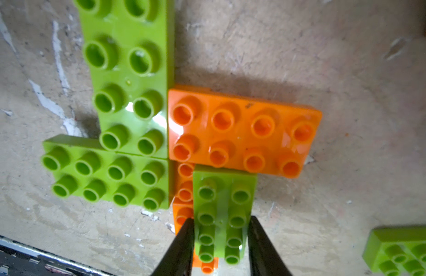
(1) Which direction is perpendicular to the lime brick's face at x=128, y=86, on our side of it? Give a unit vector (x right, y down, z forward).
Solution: x=-0.10, y=0.40, z=-0.91
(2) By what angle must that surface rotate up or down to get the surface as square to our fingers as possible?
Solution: Turn it down by 3 deg.
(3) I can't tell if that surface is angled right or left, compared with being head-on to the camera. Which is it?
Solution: Left.
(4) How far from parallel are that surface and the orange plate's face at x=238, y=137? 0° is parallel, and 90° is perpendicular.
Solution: 1 deg.
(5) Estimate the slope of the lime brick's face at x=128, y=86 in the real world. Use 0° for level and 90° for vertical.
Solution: 1 deg.
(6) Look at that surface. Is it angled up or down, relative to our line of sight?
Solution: Down.
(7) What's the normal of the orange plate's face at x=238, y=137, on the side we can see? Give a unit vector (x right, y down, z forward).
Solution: x=-0.12, y=0.40, z=-0.91
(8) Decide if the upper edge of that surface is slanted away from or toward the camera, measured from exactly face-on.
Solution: Toward.
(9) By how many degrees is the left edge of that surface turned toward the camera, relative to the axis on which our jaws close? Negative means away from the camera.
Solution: -4
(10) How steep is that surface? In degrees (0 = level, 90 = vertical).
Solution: 2 deg.
